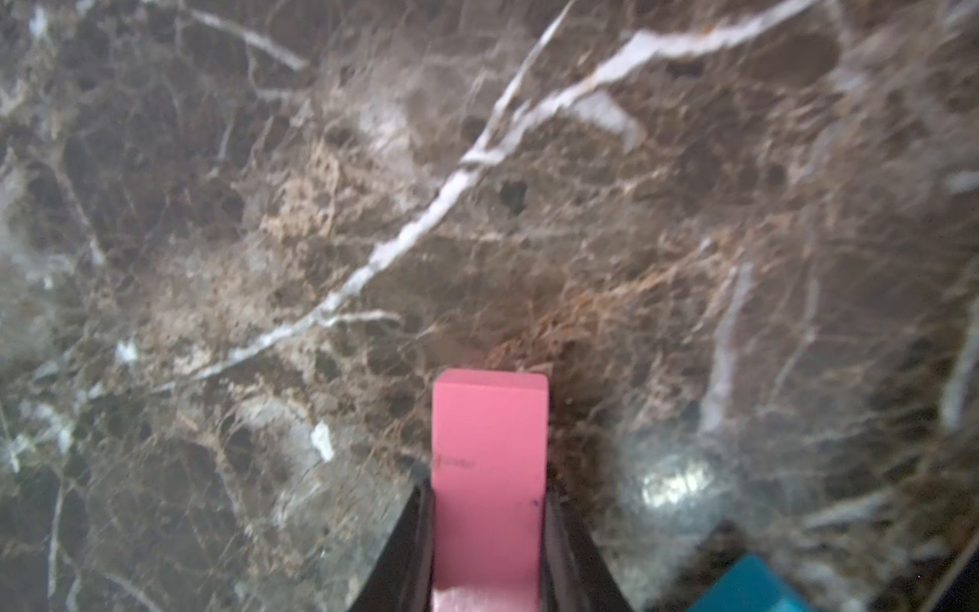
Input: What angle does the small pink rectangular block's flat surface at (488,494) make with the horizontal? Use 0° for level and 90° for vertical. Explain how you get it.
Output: Normal (right, down, forward): (-0.11, 0.08, -0.99)
Up: (-0.14, 0.07, -0.99)
Result: 2°
